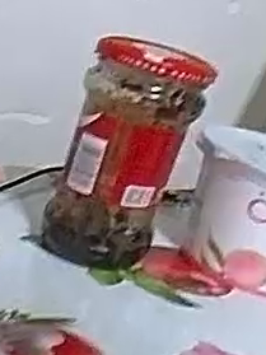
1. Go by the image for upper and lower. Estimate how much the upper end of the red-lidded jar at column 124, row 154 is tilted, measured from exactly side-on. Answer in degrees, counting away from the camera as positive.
-16
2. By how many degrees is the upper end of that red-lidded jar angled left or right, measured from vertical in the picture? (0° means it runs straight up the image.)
right by 20°
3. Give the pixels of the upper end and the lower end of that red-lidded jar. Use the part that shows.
column 164, row 45 and column 86, row 265
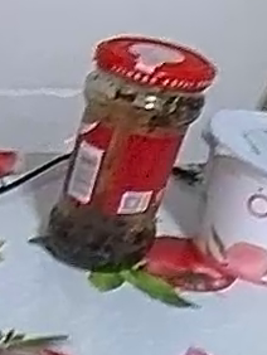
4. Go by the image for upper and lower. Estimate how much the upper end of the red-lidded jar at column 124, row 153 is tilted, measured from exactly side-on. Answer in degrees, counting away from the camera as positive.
-24
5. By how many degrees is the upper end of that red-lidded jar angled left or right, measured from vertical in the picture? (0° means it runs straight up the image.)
right by 18°
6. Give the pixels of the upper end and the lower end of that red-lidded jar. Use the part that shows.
column 165, row 40 and column 89, row 269
